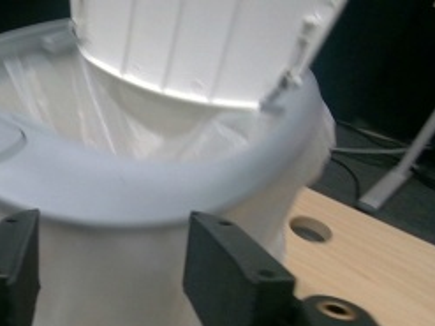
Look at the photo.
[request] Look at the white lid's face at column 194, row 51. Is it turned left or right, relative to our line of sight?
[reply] left
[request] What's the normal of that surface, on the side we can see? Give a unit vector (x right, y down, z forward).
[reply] x=-0.37, y=0.30, z=-0.88
